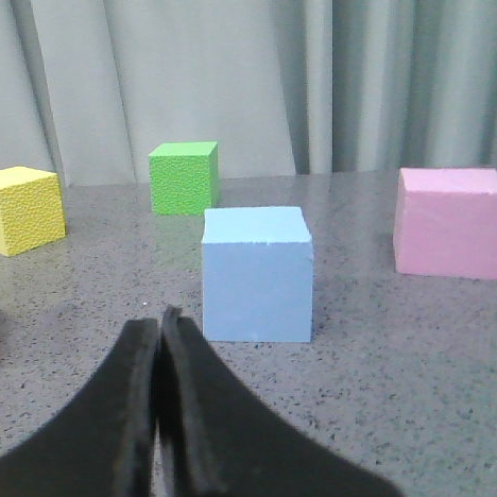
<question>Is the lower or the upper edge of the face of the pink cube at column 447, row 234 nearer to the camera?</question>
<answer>Upper.</answer>
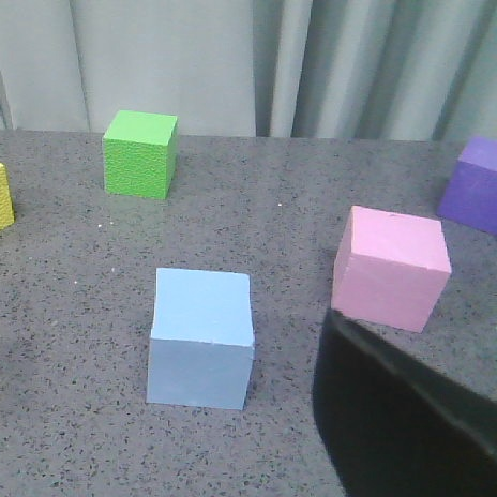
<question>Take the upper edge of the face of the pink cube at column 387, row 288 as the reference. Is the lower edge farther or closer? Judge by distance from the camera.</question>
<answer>Farther.</answer>
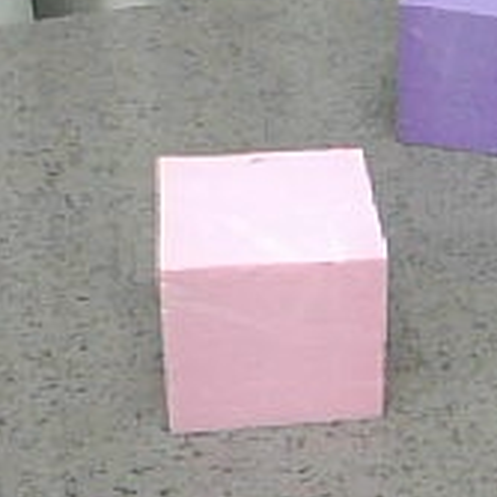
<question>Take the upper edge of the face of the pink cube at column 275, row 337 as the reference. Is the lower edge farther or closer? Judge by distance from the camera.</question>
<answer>Farther.</answer>
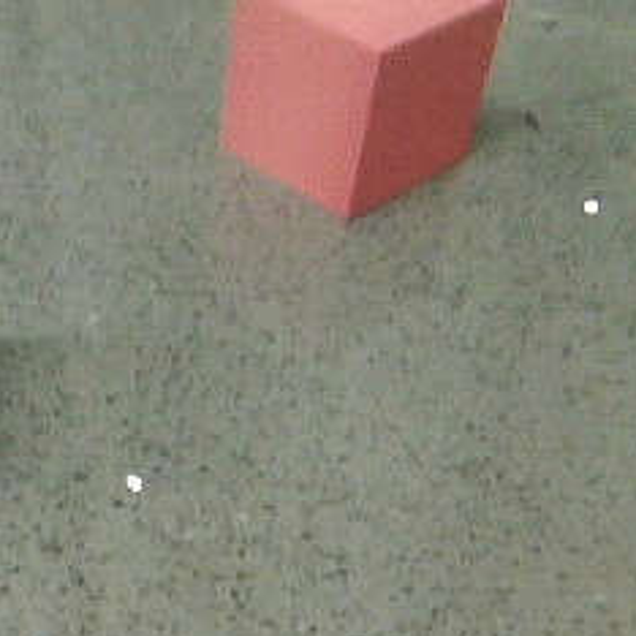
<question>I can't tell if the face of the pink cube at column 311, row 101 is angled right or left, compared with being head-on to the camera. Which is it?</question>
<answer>Left.</answer>
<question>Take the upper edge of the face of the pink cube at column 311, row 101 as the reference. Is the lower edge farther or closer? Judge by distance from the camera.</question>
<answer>Farther.</answer>
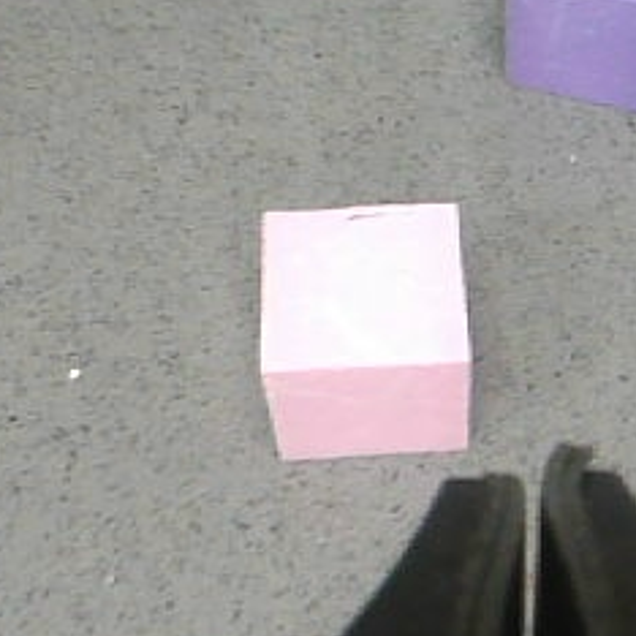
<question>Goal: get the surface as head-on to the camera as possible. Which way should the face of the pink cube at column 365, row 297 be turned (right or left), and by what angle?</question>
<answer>Turn it right by 5°.</answer>
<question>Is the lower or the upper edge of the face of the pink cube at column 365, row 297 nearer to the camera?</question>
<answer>Lower.</answer>
